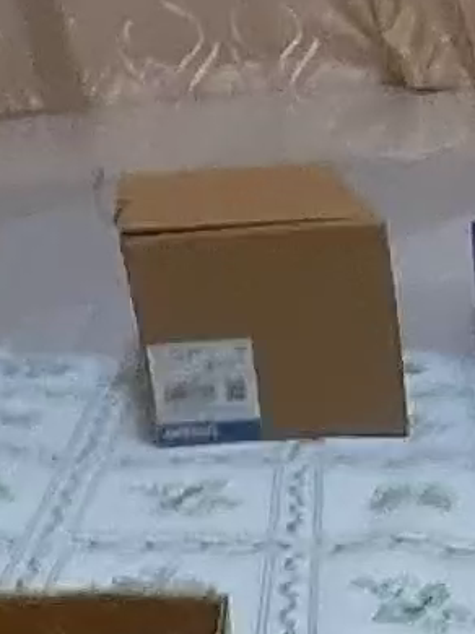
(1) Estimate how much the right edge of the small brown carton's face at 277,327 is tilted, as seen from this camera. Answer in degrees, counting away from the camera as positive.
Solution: 4
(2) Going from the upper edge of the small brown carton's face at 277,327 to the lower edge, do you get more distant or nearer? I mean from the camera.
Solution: more distant
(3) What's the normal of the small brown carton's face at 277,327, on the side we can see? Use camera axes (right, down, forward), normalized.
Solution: (0.04, 0.19, -0.98)
